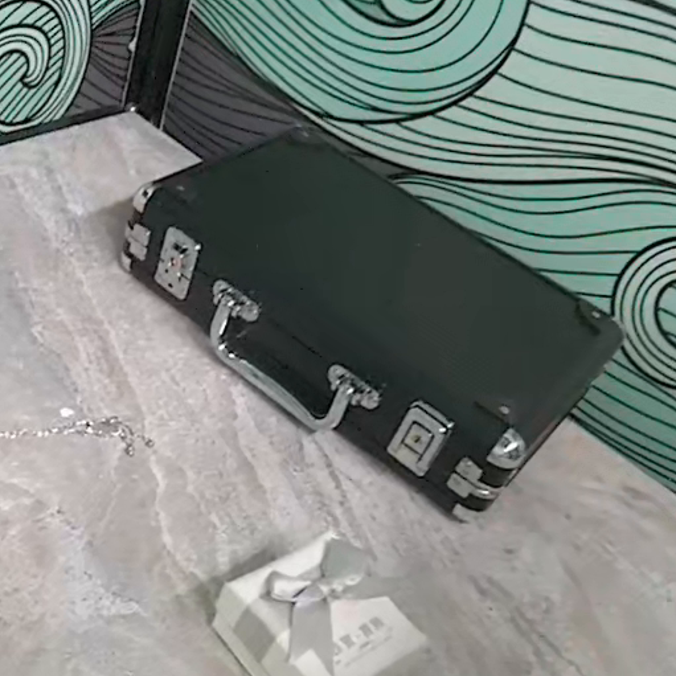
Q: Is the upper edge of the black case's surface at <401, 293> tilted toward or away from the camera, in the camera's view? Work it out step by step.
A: Normal (right, down, forward): x=0.35, y=-0.77, z=-0.53
Result: Away from the camera.
